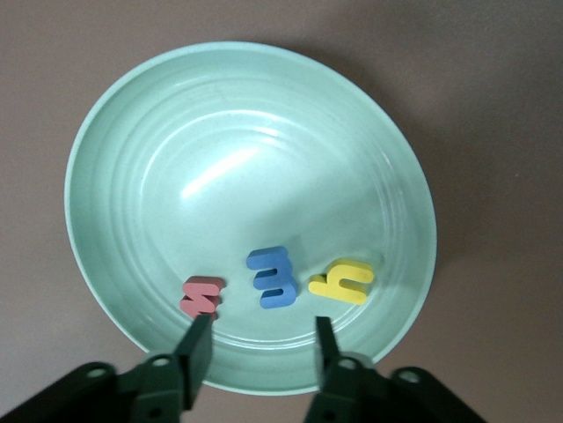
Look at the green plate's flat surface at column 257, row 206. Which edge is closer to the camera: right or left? right
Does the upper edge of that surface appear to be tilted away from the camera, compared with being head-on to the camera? no
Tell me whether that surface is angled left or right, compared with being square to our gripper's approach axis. left
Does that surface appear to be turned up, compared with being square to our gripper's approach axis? no
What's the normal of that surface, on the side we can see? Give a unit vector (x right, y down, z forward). (-0.19, 0.34, -0.92)
